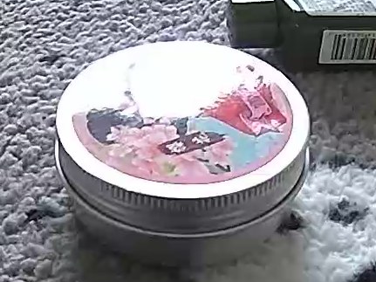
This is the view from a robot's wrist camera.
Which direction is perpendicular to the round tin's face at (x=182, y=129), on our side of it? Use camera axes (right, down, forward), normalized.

[0.03, -0.73, -0.69]

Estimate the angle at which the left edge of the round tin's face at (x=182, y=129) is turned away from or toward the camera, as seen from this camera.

toward by 2 degrees

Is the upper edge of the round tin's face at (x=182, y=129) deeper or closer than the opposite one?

deeper

